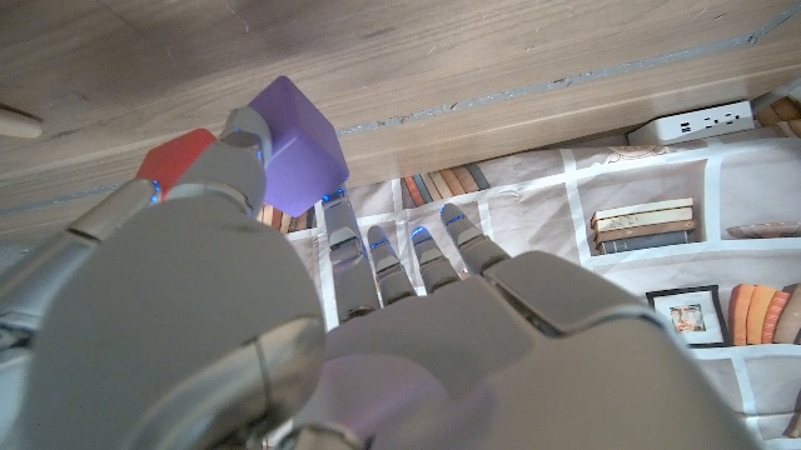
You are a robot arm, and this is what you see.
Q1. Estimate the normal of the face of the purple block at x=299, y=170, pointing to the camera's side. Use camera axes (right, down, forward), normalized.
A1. (0.35, 0.73, -0.59)

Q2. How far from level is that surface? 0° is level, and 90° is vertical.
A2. 35°

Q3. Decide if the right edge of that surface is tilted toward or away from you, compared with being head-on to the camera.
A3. away

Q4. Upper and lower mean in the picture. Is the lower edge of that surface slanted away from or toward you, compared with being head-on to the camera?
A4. away

